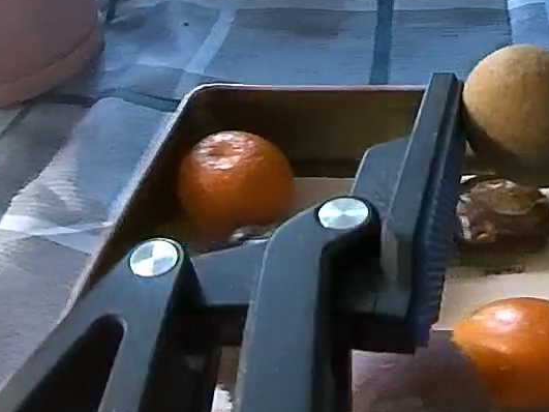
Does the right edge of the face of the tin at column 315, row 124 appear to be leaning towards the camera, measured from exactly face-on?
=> Yes
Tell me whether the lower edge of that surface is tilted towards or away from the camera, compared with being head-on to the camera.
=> Away
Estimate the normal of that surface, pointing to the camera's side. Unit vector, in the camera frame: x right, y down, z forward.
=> [-0.23, 0.68, -0.70]
